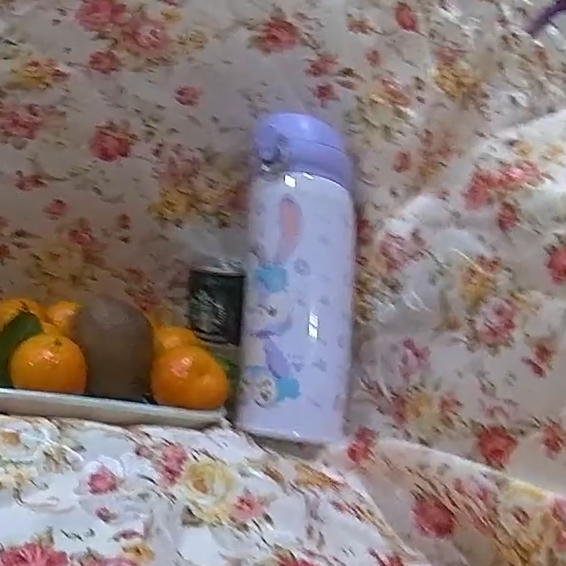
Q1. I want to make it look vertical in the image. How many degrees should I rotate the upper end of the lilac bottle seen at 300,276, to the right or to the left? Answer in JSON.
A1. {"turn": "left", "degrees": 3}

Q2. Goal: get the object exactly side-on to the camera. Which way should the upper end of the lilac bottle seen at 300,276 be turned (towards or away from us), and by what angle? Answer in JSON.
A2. {"turn": "towards", "degrees": 13}

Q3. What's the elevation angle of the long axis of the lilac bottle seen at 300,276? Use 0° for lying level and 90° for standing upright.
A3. 70 degrees.

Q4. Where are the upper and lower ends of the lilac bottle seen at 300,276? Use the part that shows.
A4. 300,114 and 285,440

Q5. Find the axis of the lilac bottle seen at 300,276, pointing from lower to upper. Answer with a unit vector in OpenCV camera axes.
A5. x=0.10, y=-0.98, z=0.20

